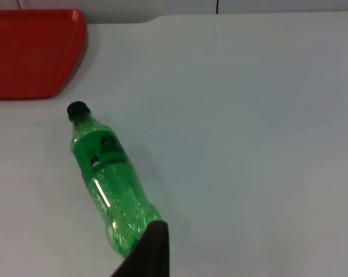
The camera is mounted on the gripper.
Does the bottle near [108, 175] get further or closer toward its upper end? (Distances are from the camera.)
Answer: Further.
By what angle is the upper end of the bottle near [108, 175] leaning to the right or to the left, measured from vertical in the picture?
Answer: To the left by 25°.
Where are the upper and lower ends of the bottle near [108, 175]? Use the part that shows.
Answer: [74, 102] and [142, 249]
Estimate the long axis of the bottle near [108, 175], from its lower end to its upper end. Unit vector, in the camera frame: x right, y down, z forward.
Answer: x=-0.44, y=-0.66, z=0.61
